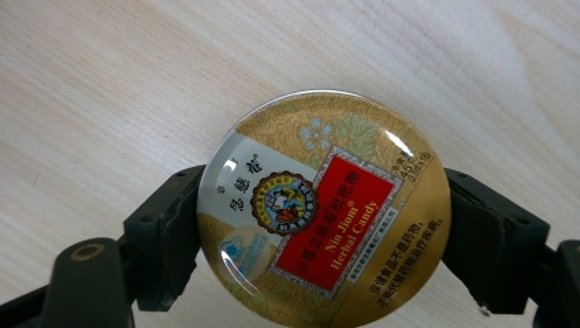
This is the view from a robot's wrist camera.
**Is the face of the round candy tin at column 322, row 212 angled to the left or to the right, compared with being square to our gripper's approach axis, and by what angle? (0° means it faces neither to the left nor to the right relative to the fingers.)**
to the left by 2 degrees

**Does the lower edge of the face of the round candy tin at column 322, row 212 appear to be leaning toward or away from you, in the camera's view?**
away from me

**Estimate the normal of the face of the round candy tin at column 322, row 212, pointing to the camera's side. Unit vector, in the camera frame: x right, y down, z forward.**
(-0.02, 0.19, -0.98)

